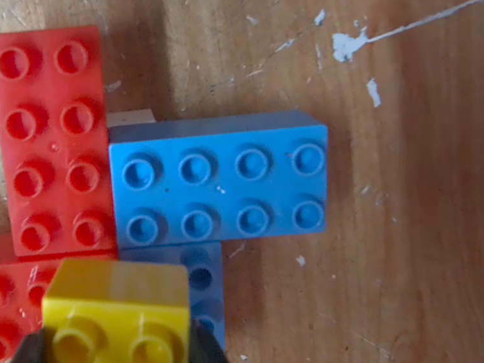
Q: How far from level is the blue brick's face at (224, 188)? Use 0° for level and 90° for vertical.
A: 3 degrees.
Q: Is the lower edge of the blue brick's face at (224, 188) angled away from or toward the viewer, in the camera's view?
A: Away.
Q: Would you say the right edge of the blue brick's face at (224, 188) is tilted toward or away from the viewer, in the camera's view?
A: Away.
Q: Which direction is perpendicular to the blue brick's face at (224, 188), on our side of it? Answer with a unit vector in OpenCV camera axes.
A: [0.31, 0.30, -0.90]
